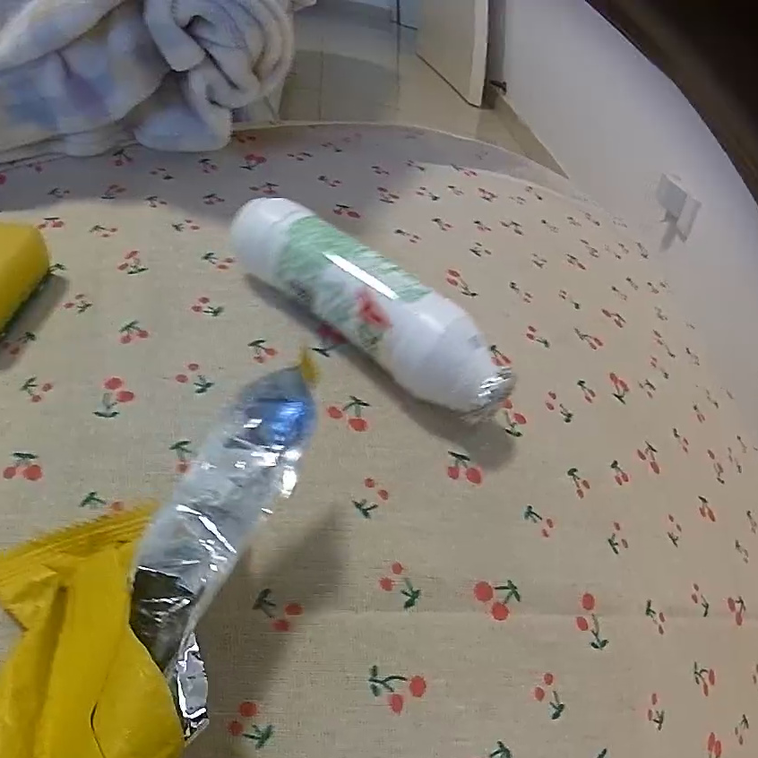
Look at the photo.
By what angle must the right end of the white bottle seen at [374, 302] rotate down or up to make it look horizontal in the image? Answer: turn it 38° up
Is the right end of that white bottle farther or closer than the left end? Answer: closer
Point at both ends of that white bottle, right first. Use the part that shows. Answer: [494, 412] and [238, 211]
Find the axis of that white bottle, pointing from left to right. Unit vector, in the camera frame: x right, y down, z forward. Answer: x=0.71, y=0.63, z=-0.30
